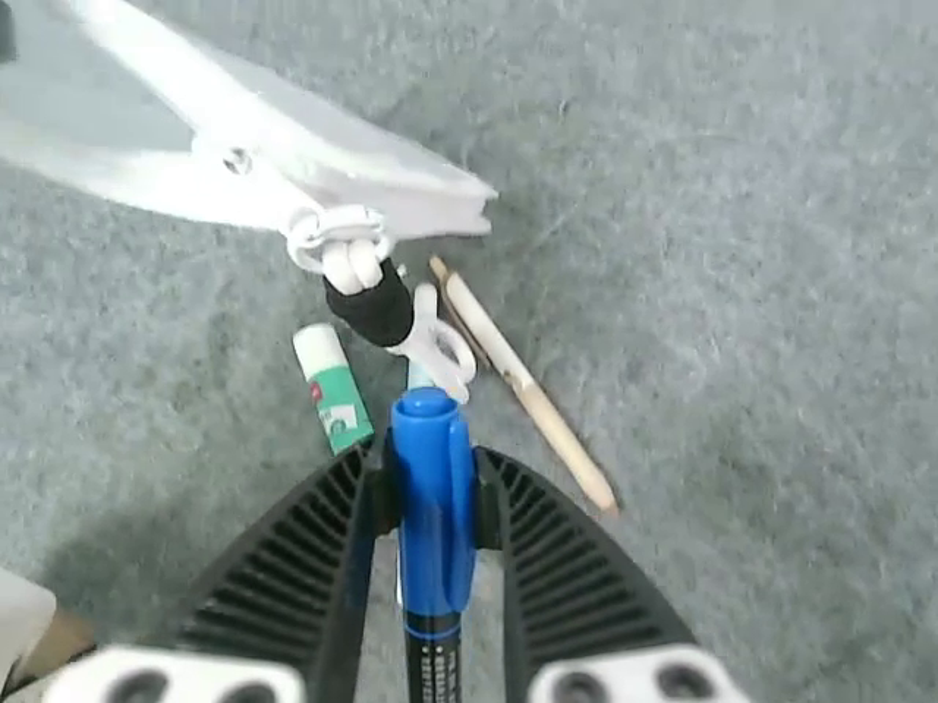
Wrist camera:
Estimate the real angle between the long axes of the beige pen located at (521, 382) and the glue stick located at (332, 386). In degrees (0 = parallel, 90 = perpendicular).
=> 13 deg
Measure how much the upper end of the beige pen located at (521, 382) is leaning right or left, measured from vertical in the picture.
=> left by 36 deg
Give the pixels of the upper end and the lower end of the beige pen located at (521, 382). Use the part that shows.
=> (432, 257) and (615, 512)
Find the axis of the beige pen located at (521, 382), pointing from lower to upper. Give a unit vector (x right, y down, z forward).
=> (-0.56, -0.80, 0.21)
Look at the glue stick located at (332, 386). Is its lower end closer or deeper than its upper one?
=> closer
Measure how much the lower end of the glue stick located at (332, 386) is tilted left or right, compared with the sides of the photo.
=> right by 20 deg
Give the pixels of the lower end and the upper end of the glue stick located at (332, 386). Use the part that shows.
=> (354, 447) and (310, 326)
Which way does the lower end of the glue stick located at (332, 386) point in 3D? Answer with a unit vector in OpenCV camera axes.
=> (0.38, 0.87, -0.33)
